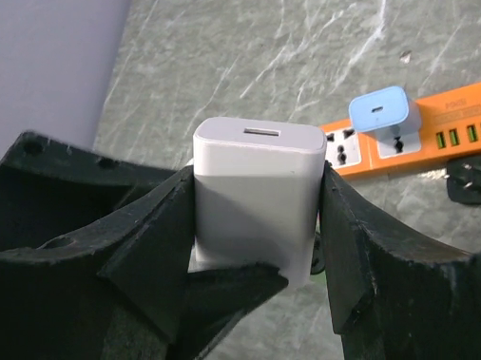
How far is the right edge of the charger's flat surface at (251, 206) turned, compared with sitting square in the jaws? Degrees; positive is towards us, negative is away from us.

5

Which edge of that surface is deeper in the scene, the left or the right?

The left edge

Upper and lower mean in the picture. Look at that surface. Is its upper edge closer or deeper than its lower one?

Closer

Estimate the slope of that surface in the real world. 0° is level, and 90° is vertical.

45 degrees

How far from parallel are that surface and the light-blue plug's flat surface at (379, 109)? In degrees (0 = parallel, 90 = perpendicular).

43 degrees

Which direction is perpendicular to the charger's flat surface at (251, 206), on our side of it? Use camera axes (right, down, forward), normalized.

[-0.16, 0.47, -0.87]

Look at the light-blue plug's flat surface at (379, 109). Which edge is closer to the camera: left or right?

The right edge

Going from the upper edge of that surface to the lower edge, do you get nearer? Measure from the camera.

Yes

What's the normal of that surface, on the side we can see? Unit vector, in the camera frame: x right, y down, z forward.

[-0.63, -0.09, -0.77]

